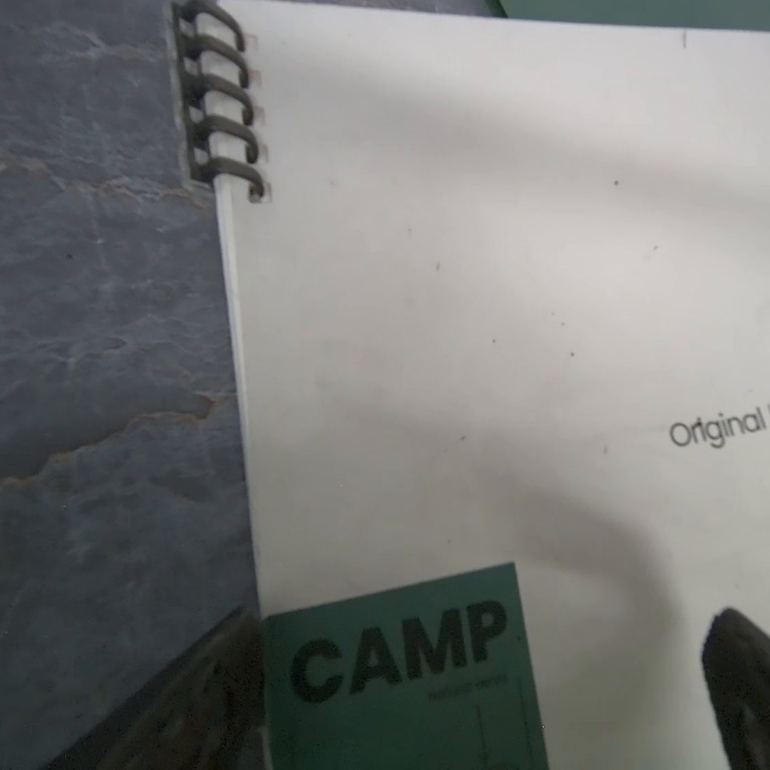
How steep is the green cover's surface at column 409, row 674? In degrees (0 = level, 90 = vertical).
2°.
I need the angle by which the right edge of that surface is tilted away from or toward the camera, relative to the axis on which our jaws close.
Away by 20°.
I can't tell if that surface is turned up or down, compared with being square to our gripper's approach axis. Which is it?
Up.
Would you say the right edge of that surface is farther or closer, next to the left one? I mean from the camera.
Farther.
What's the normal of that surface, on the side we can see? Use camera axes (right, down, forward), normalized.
[0.13, -0.20, -0.97]
